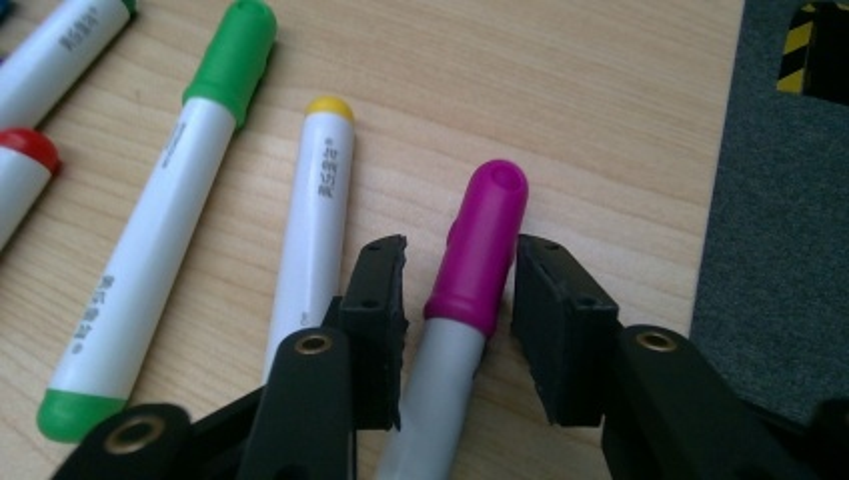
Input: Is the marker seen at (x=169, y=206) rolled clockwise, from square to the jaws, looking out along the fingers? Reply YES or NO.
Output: YES
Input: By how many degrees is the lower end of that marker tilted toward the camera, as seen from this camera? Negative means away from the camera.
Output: 21
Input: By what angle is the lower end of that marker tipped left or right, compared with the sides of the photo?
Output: left by 24°
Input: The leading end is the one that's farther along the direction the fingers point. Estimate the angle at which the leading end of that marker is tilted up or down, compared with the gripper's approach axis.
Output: up by 50°
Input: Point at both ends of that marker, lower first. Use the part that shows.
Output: (x=65, y=440) and (x=260, y=2)
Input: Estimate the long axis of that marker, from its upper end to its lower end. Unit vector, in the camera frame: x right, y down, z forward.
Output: (-0.18, 0.91, -0.37)
